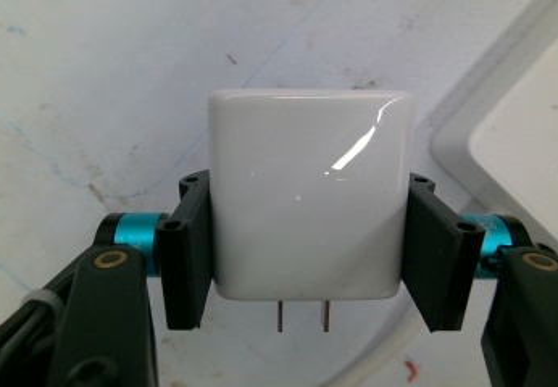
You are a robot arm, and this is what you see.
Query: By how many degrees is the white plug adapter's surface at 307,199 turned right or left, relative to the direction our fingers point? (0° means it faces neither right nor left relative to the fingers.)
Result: 0 degrees
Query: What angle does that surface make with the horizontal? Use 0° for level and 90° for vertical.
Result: 7 degrees
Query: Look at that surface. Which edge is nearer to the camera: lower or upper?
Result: Upper
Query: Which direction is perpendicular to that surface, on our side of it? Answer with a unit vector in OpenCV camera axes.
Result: [0.03, 0.20, -0.98]
